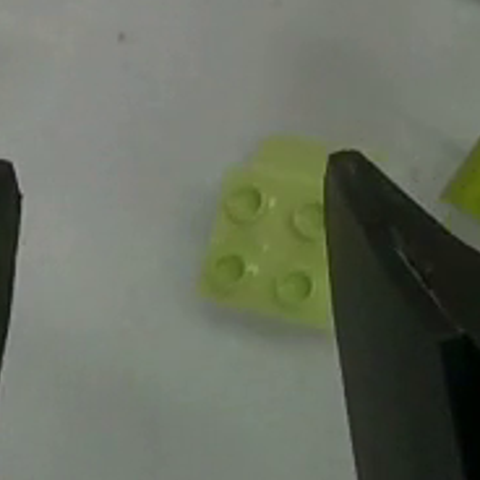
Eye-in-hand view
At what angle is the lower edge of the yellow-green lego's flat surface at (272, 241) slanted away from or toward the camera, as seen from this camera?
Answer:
toward by 7°
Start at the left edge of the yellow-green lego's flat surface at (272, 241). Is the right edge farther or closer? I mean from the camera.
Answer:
closer
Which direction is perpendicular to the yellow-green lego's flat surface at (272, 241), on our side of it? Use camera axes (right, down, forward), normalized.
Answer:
(-0.22, -0.12, -0.97)
